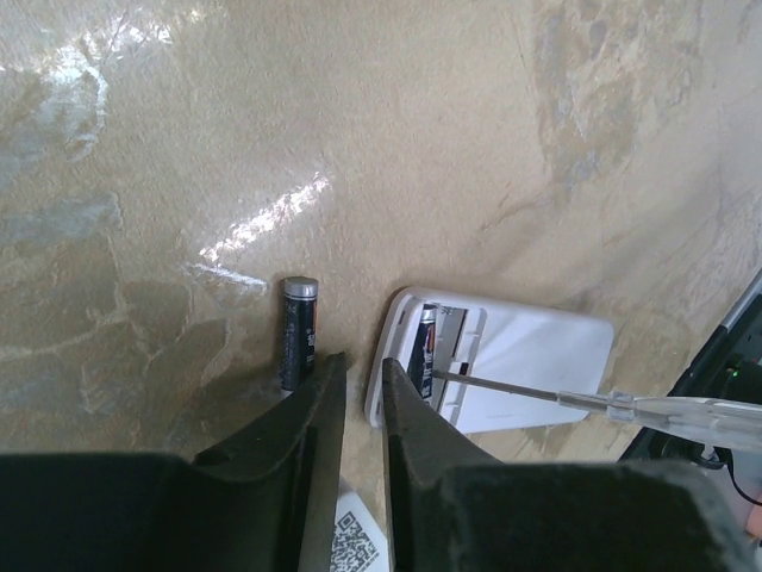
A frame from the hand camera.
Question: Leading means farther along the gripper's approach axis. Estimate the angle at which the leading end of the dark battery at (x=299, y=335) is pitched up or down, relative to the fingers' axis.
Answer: up by 57 degrees

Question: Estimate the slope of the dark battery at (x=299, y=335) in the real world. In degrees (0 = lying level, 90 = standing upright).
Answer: 2 degrees

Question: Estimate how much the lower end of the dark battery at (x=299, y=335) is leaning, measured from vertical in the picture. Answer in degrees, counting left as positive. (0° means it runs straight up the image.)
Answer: 4

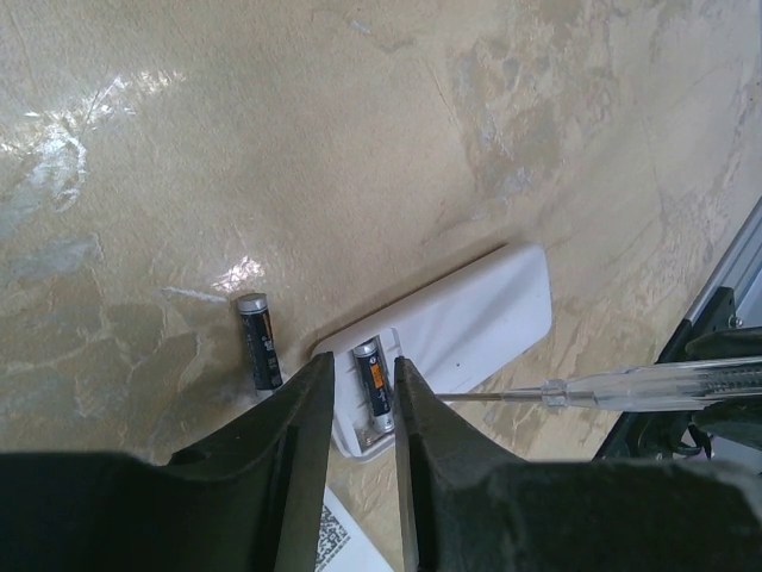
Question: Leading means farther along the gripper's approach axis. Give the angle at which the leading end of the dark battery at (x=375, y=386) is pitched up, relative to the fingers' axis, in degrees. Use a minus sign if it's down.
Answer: 65

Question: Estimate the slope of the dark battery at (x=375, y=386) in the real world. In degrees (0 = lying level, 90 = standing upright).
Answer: 2 degrees

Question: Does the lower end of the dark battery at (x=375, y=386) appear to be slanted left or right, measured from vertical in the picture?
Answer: right

